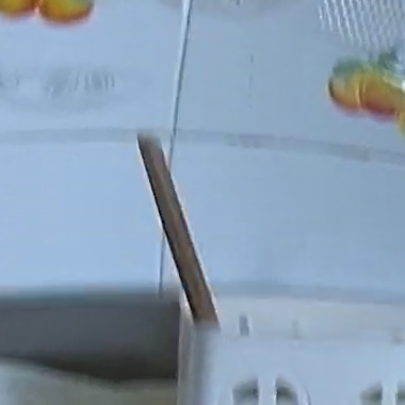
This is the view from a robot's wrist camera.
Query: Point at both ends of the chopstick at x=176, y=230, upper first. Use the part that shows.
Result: x=145, y=133 and x=209, y=327
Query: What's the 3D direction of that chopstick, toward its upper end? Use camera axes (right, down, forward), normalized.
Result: (-0.26, -0.87, -0.41)
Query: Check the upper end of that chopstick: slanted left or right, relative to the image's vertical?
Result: left
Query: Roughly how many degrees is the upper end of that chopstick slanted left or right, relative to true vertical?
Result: left by 20°
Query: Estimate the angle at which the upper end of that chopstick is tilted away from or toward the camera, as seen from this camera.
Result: toward by 27°
